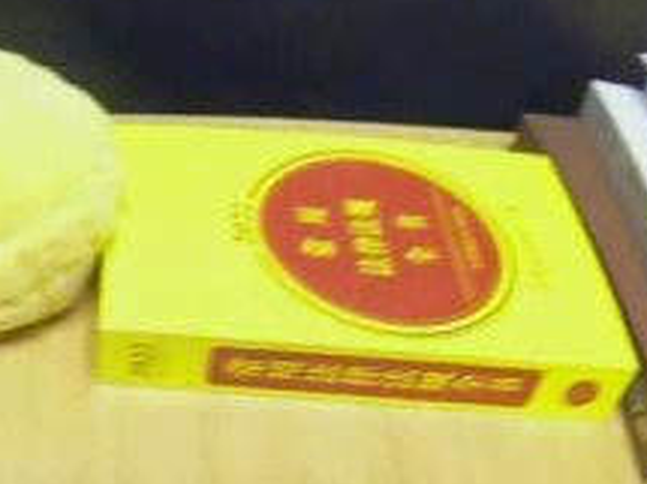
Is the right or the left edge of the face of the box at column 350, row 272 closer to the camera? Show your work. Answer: Normal (right, down, forward): x=0.15, y=-0.75, z=-0.64
Result: Left
